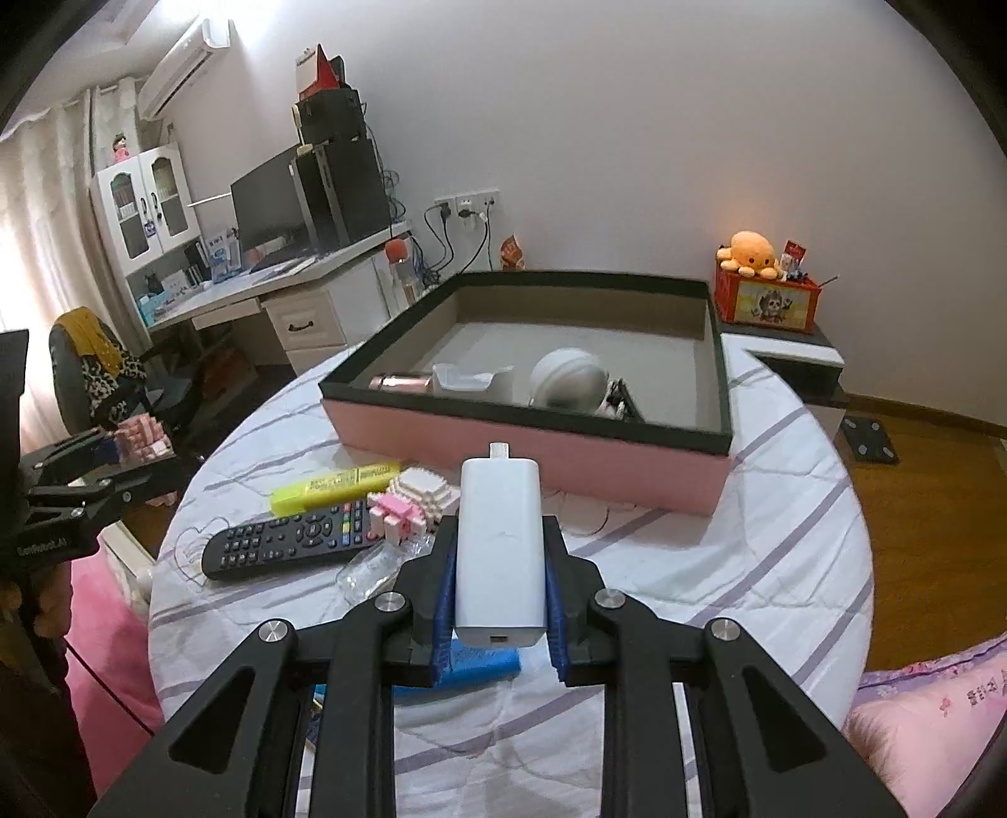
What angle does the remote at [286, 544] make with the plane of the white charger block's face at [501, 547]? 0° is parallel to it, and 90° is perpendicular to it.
1°
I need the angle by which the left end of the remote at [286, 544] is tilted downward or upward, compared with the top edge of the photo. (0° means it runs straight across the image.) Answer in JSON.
{"direction": "down", "degrees": 12}
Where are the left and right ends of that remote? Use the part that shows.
[199, 562] and [374, 524]
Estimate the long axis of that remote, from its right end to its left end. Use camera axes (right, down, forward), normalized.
x=-0.96, y=0.25, z=-0.16
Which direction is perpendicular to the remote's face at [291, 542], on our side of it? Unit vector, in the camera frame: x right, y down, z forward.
x=-0.12, y=-0.82, z=-0.56
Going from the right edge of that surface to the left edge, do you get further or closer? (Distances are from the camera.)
further
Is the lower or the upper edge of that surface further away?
the upper edge
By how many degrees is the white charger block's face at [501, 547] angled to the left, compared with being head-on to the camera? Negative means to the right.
3
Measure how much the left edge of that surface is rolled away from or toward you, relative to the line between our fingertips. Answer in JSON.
{"direction": "away", "degrees": 4}
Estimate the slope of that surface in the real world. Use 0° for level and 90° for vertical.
10°
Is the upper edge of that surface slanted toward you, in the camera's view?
no
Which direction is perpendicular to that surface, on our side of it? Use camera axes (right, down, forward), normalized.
x=-0.04, y=-0.70, z=-0.71
